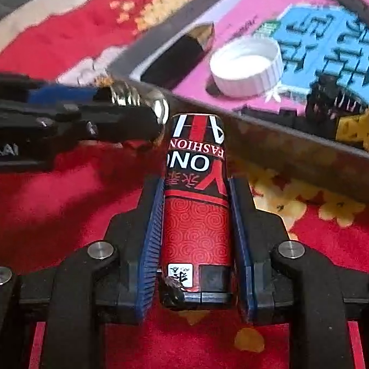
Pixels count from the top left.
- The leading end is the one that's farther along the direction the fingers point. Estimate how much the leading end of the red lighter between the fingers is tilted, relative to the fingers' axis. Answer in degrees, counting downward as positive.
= -28
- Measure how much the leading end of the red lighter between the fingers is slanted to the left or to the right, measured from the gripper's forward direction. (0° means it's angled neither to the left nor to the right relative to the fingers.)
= left by 1°
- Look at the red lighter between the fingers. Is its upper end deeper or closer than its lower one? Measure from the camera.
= deeper
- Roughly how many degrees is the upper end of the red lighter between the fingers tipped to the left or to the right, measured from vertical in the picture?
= left by 1°
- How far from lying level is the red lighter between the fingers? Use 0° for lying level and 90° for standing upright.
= 2°
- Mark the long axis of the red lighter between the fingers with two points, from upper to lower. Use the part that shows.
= [194, 113] and [199, 308]
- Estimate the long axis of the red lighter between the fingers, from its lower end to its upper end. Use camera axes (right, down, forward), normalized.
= x=0.01, y=-0.84, z=0.54
